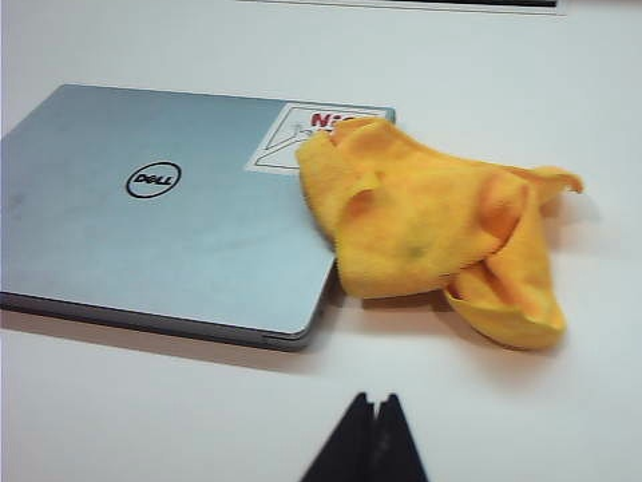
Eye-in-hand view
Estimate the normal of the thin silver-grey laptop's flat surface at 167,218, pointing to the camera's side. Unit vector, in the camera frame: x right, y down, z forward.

x=-0.19, y=-0.67, z=-0.72

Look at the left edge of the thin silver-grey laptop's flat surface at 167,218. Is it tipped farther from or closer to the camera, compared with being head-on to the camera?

Farther

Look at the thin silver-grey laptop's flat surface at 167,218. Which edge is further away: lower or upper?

Upper

